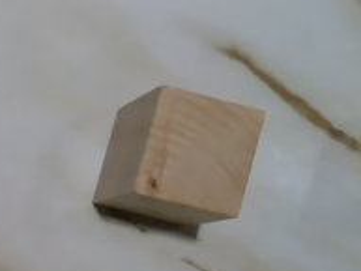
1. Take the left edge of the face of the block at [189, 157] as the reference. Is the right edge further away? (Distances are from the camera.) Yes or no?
Yes.
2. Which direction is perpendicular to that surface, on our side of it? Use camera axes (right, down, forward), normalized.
[0.45, -0.14, -0.88]
